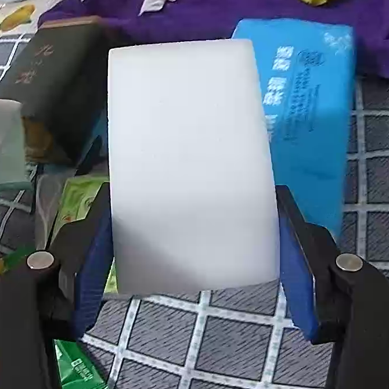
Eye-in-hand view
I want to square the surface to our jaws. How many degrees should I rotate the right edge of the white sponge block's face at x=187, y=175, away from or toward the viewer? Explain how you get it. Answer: Normal (right, down, forward): [-0.01, 0.09, -1.00]
Line between the fingertips: [1.00, 0.00, 0.00]
Result: 0 degrees.
